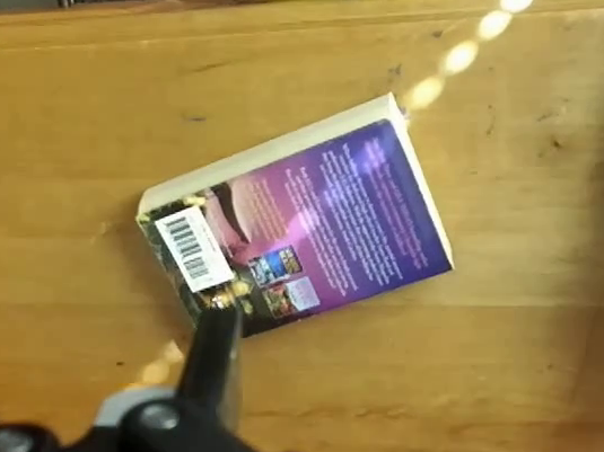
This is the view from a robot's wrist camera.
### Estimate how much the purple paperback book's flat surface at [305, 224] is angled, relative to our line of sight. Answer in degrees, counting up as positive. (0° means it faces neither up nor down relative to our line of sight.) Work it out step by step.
Normal (right, down, forward): (-0.12, 0.38, -0.92)
Result: -22

